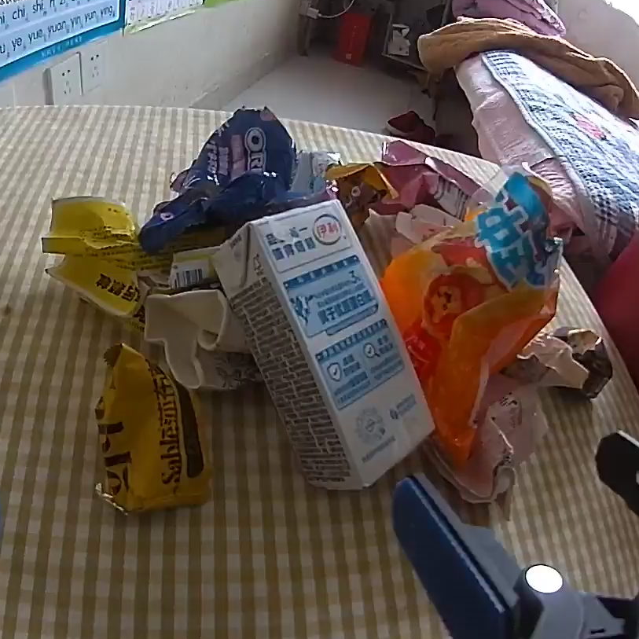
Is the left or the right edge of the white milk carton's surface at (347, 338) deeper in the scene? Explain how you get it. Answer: Normal (right, down, forward): (0.58, -0.24, -0.78)
Result: right
